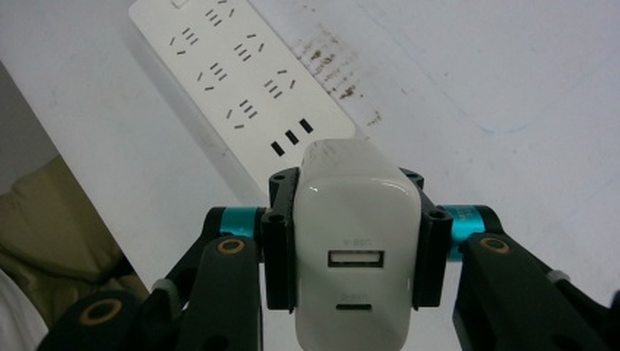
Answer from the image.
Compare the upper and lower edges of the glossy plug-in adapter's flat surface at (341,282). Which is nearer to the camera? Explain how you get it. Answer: Normal (right, down, forward): (-0.01, 0.28, -0.96)
Result: upper
